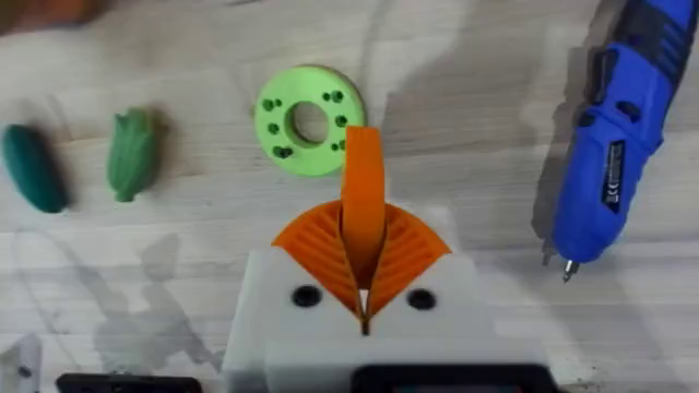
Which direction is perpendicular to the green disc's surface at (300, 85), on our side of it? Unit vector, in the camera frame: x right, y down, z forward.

[-0.19, 0.36, -0.91]

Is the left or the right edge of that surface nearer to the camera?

the right edge

